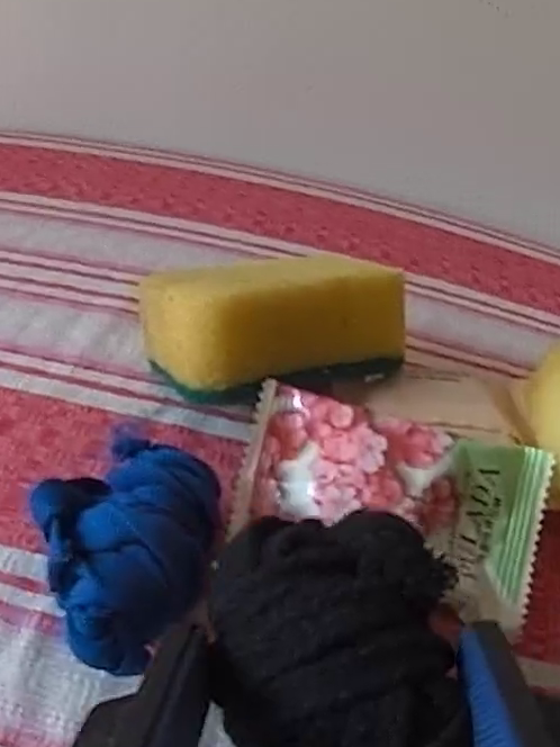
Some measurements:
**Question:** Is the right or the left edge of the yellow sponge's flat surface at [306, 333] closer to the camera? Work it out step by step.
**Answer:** Normal (right, down, forward): (0.44, 0.12, -0.89)
Result: left

